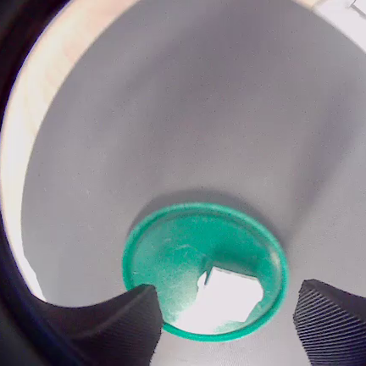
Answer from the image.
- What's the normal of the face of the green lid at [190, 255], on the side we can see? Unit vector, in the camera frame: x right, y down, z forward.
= (-0.17, 0.02, -0.98)
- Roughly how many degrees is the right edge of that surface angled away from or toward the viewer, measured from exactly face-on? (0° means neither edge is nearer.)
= Toward the viewer by 9°
